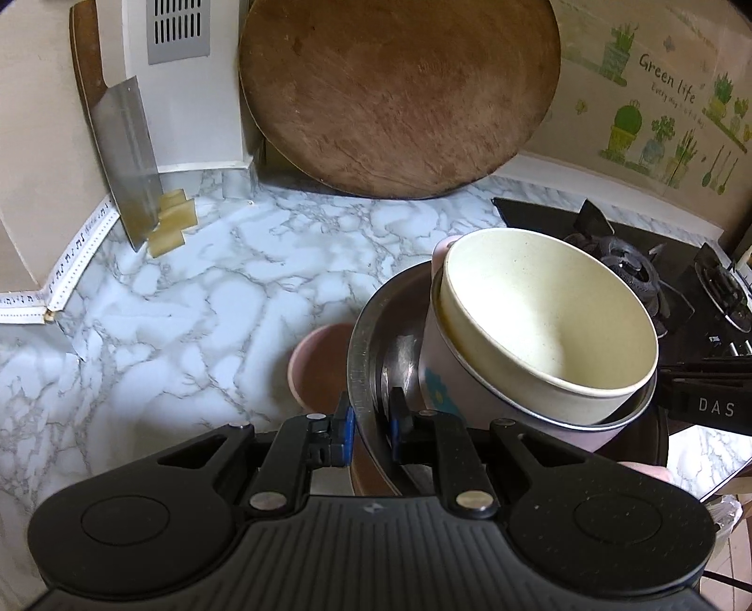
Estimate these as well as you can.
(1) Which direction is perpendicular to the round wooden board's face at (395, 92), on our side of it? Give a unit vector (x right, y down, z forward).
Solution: x=0.14, y=0.78, z=-0.61
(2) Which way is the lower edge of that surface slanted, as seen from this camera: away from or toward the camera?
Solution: away
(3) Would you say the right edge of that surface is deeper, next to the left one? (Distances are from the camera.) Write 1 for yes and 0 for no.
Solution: 1
